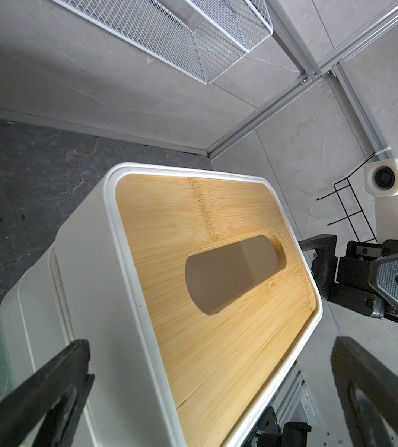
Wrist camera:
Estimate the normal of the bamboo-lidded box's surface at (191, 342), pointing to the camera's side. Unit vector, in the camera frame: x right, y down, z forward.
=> (0.67, -0.37, -0.64)
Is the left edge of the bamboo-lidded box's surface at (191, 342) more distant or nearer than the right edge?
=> Nearer.
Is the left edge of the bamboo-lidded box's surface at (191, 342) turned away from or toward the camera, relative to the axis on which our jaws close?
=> Toward.
